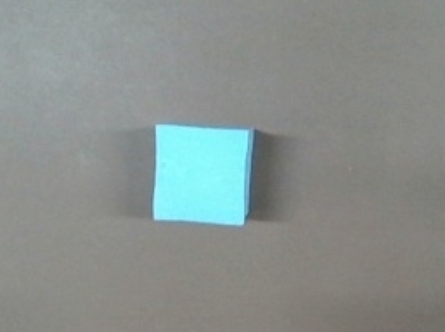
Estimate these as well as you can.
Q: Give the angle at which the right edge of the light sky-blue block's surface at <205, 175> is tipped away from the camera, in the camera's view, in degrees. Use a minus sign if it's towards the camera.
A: -5
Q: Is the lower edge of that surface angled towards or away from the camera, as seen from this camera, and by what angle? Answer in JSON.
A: {"direction": "away", "degrees": 3}
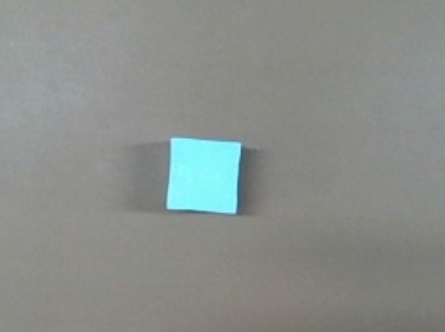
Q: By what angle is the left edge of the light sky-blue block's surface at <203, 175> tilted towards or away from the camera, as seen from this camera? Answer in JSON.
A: {"direction": "towards", "degrees": 5}
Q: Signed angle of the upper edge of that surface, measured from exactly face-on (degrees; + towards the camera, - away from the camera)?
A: -1
